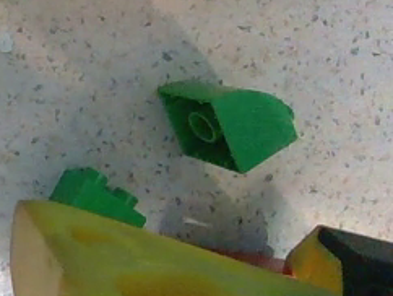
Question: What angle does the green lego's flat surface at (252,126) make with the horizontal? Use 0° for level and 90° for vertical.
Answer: 1 degree.

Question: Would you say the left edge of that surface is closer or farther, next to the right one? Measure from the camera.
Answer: Closer.

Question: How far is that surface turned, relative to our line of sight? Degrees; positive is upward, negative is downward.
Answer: -11

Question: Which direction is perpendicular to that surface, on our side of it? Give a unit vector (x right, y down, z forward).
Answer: (0.61, 0.18, -0.77)

